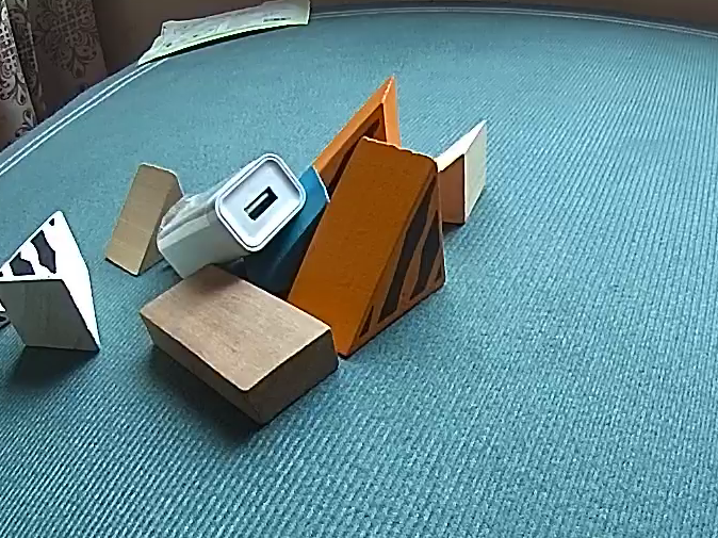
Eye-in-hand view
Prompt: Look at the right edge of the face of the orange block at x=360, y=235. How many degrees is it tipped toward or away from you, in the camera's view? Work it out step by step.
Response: Normal (right, down, forward): [-0.60, -0.25, -0.76]
Result: 39° toward

